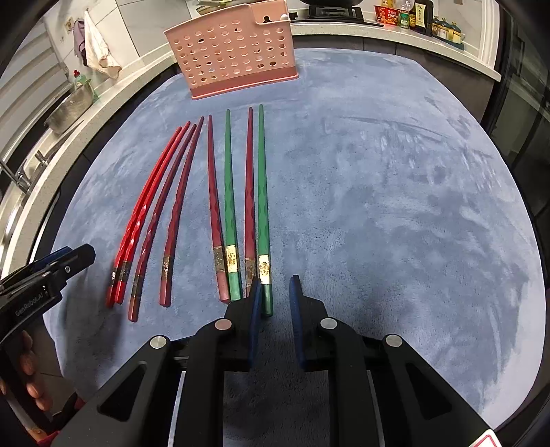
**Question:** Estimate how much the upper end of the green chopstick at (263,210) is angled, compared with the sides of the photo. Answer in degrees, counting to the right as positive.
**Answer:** -2

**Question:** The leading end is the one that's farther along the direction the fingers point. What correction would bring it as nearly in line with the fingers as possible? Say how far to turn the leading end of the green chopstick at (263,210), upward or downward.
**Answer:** Turn it downward by 46 degrees

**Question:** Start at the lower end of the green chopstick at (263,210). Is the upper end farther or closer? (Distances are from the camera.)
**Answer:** Farther

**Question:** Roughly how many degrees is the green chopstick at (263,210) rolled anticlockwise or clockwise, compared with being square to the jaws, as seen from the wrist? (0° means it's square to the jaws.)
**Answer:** Anticlockwise by 5 degrees

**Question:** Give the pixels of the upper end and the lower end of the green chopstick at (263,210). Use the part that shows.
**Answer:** (261,104) and (267,316)

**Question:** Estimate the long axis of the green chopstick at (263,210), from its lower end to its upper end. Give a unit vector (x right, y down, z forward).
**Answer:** x=-0.05, y=-0.85, z=0.52

